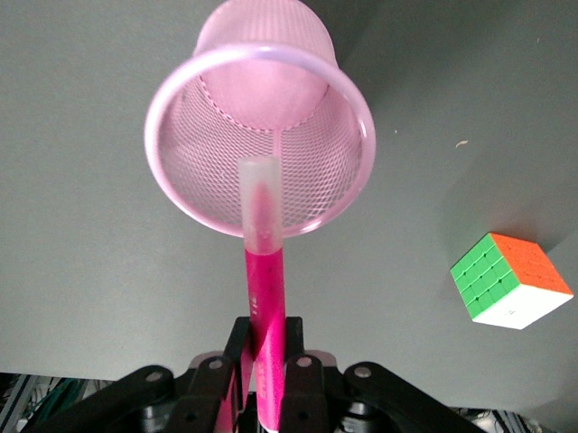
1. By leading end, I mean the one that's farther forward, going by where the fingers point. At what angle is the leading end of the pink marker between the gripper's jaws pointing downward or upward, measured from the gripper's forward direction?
down by 73 degrees
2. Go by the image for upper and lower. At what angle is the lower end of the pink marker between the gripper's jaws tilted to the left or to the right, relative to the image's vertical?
right by 2 degrees
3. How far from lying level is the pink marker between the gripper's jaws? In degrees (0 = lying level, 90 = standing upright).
22 degrees
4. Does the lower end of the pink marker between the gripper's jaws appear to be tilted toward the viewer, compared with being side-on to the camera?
no
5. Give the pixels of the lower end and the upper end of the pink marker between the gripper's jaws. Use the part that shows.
(271, 432) and (261, 156)
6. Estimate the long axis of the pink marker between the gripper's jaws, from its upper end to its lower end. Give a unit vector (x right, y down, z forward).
[0.00, 0.93, 0.36]
